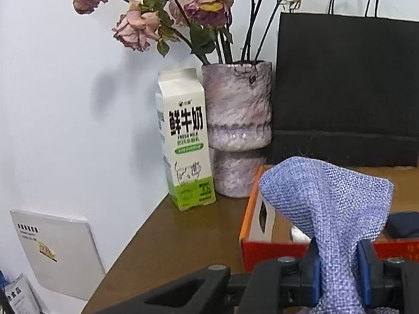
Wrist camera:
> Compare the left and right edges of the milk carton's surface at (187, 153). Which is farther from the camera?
Right.
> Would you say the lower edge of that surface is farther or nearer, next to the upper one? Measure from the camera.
Farther.
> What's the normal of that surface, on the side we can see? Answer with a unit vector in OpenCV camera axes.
x=0.33, y=0.26, z=-0.91
